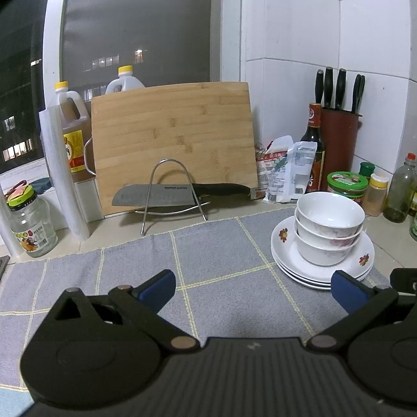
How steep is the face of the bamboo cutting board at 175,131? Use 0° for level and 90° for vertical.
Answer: 71 degrees
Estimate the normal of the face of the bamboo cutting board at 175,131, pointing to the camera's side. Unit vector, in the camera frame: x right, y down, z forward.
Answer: [0.22, 0.16, -0.96]
